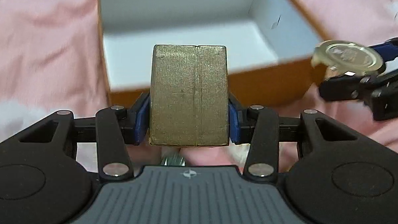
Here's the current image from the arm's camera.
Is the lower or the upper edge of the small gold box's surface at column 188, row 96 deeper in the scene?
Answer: The upper edge
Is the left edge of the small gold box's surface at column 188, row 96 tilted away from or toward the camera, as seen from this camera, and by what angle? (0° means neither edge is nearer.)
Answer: 0°
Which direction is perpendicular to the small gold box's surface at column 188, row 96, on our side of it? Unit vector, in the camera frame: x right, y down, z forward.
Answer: (0.03, -0.13, -0.99)
